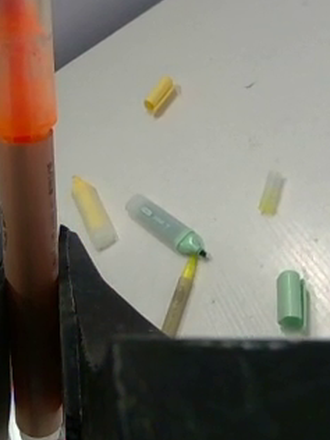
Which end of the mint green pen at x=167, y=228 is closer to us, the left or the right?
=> The right end.
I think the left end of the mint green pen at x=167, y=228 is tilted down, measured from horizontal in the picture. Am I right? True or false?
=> False.
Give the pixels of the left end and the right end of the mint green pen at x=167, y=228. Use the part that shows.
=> x=129, y=200 and x=207, y=257
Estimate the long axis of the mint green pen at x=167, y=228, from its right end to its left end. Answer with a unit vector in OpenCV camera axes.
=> [-0.67, -0.48, 0.56]
